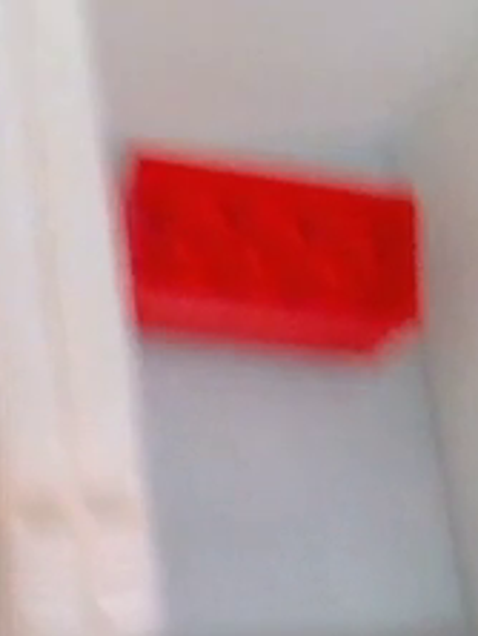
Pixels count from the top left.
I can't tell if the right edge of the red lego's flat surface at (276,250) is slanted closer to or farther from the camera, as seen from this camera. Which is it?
Farther.
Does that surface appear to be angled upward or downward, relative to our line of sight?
Up.
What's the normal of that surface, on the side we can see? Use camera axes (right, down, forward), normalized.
x=0.39, y=-0.38, z=-0.84
